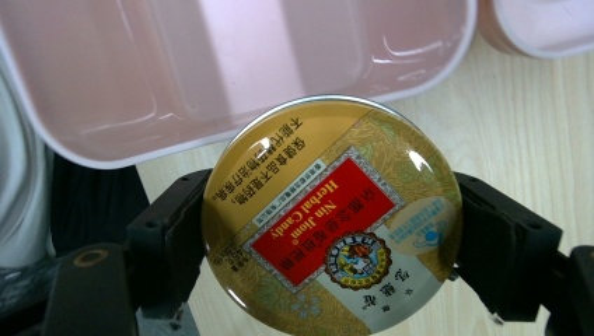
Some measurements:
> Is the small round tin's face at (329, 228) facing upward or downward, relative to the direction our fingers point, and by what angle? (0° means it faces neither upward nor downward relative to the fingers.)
4 deg up
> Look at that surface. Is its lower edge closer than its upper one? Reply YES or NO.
NO
